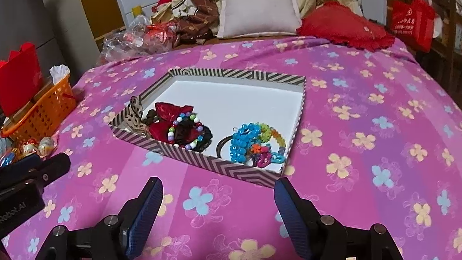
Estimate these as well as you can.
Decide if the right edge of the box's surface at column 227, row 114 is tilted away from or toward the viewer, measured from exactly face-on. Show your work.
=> Normal (right, down, forward): [-0.14, -0.74, -0.66]
Result: Toward.
